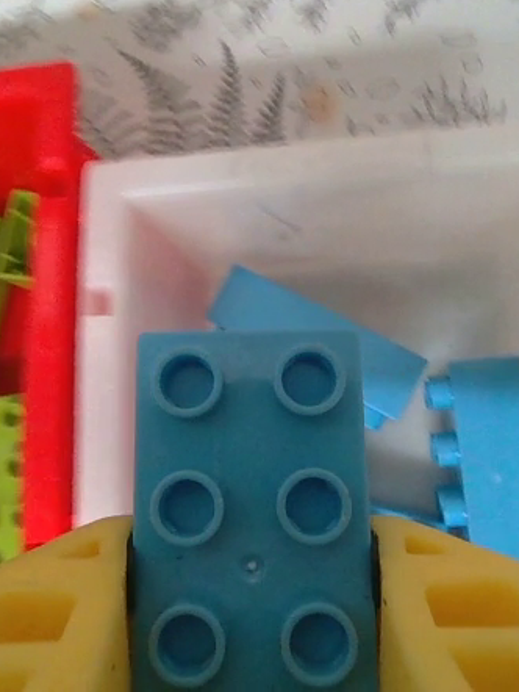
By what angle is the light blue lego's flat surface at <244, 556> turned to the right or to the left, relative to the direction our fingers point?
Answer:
3° to the left.
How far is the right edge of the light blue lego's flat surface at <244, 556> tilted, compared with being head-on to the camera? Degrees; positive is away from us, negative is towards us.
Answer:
-3
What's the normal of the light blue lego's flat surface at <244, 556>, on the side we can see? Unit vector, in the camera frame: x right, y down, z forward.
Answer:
x=-0.03, y=-0.15, z=-0.99
